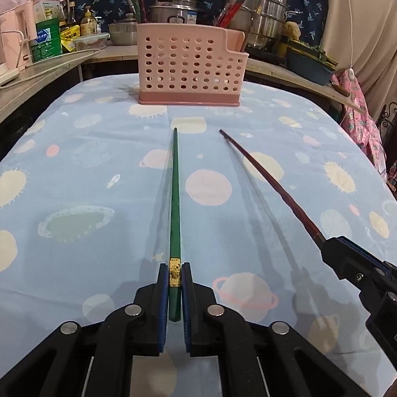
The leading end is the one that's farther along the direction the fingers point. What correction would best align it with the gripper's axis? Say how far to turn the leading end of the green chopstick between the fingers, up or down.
Turn it 29 deg down.
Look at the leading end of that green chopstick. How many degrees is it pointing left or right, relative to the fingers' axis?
0 deg.
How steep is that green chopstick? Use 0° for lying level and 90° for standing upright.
9 deg.
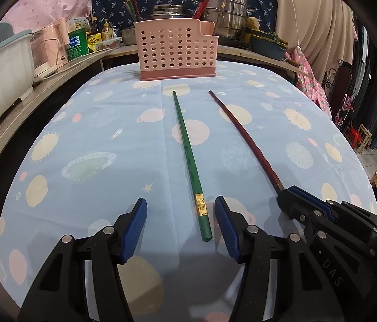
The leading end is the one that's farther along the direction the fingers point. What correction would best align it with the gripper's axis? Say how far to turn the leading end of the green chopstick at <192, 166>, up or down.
Turn it 34 deg down.
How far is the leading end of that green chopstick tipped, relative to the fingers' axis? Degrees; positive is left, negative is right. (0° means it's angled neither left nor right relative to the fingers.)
9
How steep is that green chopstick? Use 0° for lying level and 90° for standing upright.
1 deg.
